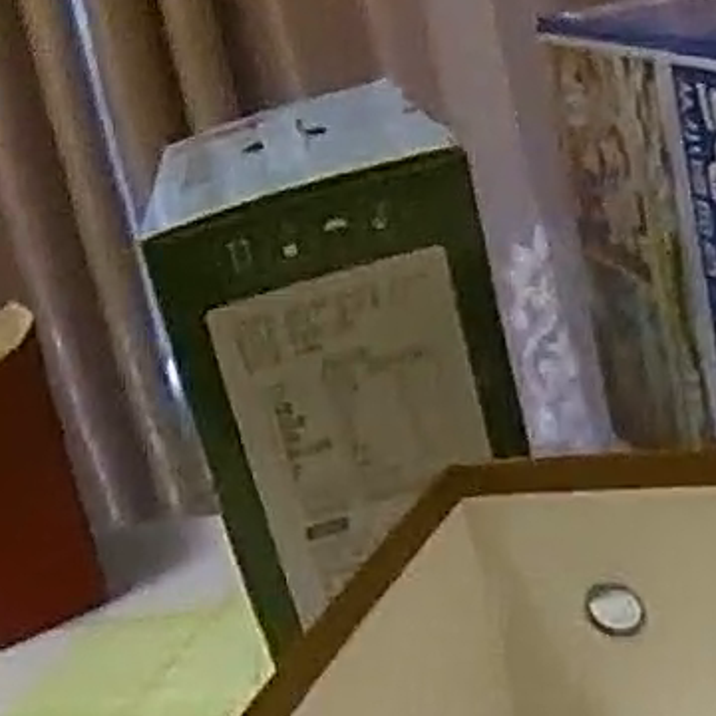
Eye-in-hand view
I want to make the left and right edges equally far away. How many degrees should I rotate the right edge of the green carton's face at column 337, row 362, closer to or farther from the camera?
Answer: turn it closer to the camera by 4 deg
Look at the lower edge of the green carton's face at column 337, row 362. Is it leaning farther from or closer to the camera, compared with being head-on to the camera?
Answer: farther from the camera
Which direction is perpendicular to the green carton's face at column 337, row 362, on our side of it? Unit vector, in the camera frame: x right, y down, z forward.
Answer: (0.08, 0.28, -0.96)
